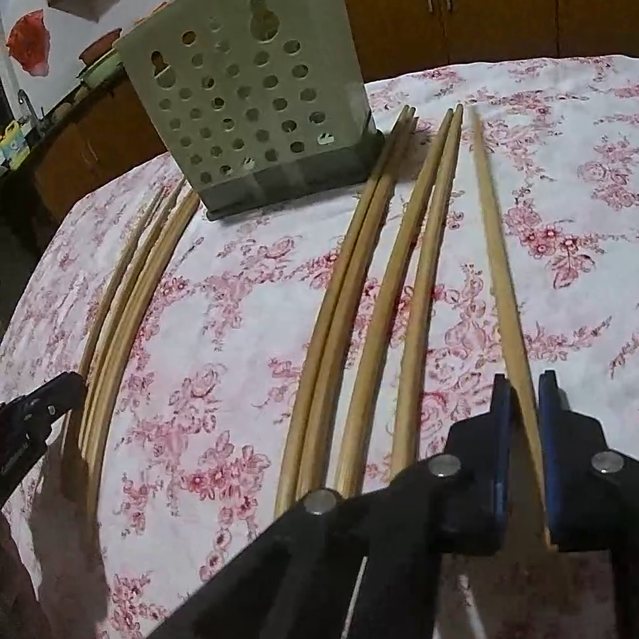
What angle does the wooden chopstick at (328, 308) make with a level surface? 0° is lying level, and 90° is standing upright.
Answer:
1 degree
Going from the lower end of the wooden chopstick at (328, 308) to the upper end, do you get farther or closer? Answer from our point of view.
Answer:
Farther
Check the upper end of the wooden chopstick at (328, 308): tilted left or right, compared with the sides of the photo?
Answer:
Right
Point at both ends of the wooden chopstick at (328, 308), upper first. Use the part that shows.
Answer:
(408, 106) and (282, 518)
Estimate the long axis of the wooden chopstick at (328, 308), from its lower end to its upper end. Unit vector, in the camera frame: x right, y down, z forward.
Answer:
(0.27, -0.83, 0.48)
